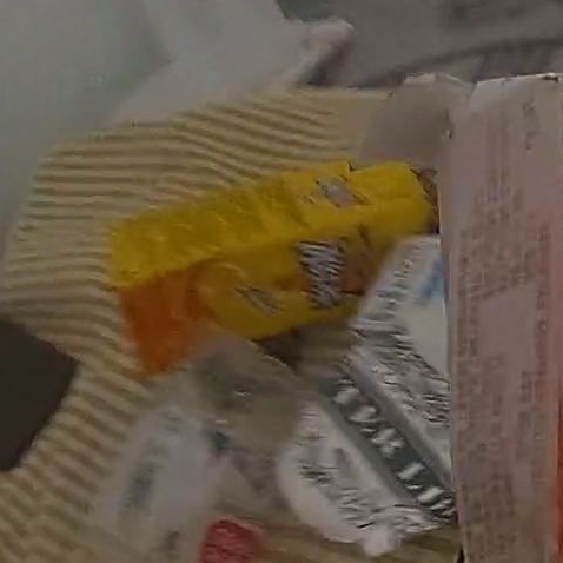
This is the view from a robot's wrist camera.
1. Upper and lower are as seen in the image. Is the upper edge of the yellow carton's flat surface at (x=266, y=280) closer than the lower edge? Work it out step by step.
Normal (right, down, forward): (0.27, 0.49, -0.83)
Result: yes
